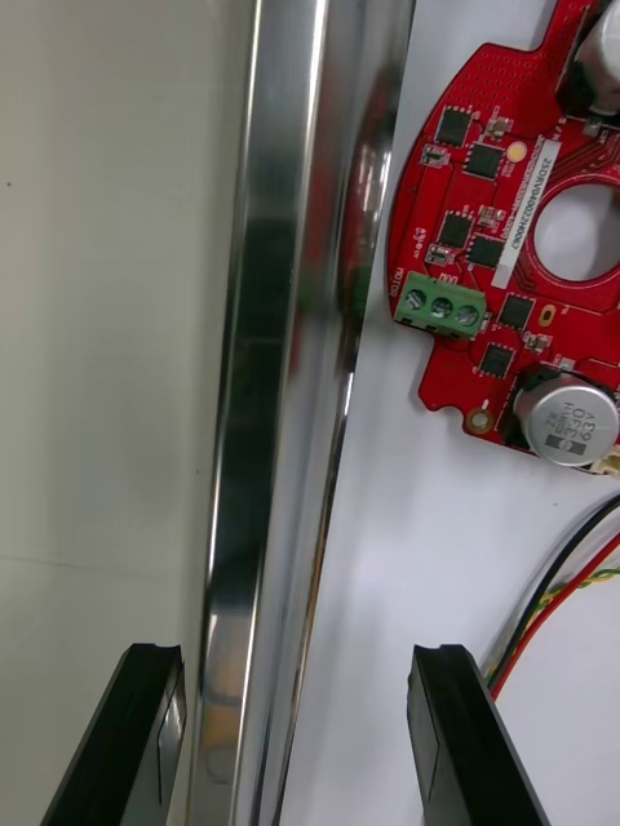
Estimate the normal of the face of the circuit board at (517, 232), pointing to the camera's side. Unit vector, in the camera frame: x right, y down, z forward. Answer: [-0.17, 0.25, -0.95]
